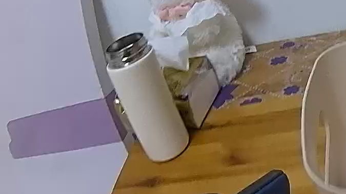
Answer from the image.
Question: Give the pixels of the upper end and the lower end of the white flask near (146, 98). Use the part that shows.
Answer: (122, 36) and (174, 158)

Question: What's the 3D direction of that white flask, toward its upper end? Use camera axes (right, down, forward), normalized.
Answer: [-0.36, -0.83, -0.43]

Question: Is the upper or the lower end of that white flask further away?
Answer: lower

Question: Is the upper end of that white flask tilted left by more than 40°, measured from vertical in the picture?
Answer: no

